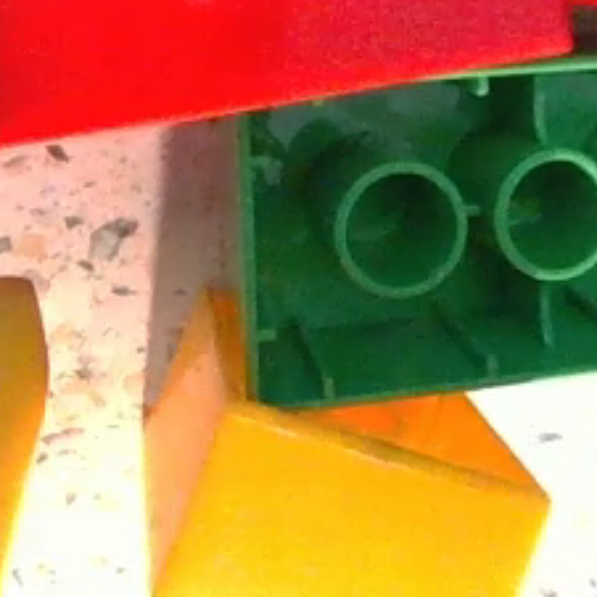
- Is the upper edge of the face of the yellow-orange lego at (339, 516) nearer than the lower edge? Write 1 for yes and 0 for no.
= 1
